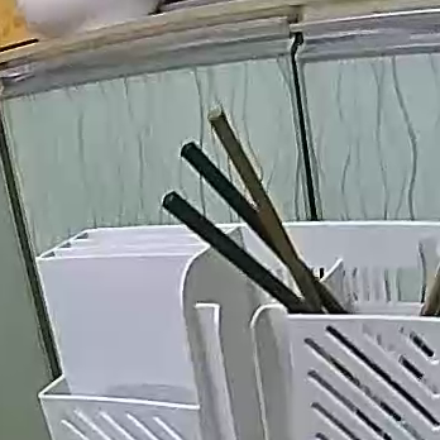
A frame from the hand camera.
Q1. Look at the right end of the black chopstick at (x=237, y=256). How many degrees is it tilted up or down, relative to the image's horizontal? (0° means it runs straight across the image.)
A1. down by 40°

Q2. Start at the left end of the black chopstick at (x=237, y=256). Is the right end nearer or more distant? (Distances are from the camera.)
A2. more distant

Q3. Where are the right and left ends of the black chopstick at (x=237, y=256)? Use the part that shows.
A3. (x=309, y=318) and (x=164, y=196)

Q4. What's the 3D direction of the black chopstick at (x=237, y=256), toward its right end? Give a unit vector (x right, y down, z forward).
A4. (0.71, 0.61, 0.36)

